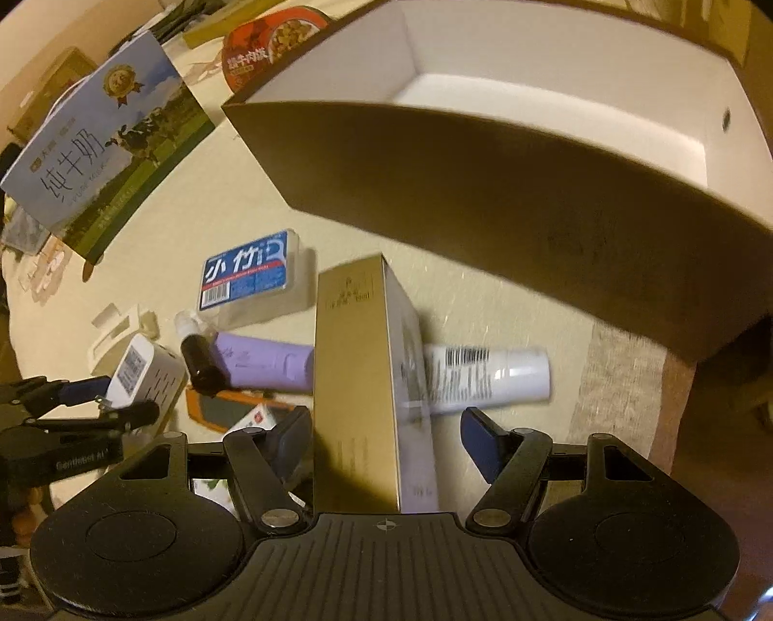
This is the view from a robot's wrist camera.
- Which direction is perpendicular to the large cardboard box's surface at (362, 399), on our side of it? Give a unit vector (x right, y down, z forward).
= [-0.34, -0.45, -0.82]
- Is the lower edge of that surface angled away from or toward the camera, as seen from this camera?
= Toward.
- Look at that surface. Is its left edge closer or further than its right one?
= Further.
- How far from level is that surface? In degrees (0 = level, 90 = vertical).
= 6°.
